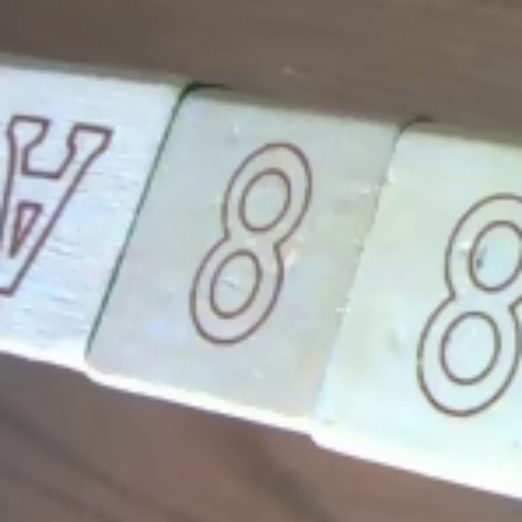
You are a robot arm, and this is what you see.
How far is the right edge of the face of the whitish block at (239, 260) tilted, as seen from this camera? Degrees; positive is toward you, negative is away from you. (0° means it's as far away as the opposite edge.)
50
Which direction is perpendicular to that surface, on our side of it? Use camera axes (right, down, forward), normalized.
[-0.75, -0.12, -0.65]
